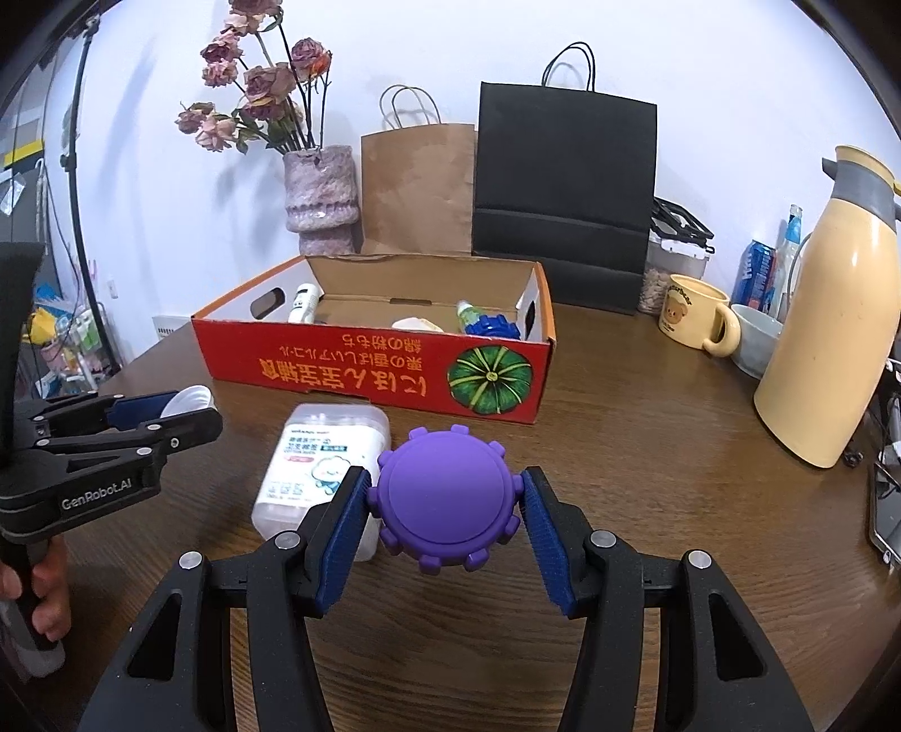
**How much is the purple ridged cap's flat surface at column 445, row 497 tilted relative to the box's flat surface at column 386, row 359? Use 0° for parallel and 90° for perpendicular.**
72°

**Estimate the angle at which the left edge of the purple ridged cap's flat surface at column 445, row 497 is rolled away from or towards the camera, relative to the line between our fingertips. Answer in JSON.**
{"direction": "towards", "degrees": 1}

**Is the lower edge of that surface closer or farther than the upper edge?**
closer

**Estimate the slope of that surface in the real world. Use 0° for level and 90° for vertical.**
21°

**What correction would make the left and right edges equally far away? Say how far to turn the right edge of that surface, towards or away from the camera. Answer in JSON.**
{"turn": "towards", "degrees": 1}

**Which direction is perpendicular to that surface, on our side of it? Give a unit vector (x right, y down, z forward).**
[0.03, -0.61, -0.79]

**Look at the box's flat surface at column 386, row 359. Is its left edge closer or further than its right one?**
further

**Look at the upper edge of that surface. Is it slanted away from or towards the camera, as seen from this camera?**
towards

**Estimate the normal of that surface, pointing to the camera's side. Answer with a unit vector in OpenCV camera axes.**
[-0.18, 0.55, -0.81]

